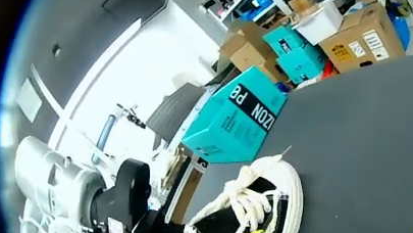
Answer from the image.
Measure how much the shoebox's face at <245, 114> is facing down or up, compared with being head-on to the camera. 11 deg up
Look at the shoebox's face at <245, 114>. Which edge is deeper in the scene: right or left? Right
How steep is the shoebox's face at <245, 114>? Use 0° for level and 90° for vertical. 90 deg
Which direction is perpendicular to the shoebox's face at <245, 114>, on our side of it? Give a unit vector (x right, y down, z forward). (0.31, -0.17, -0.93)
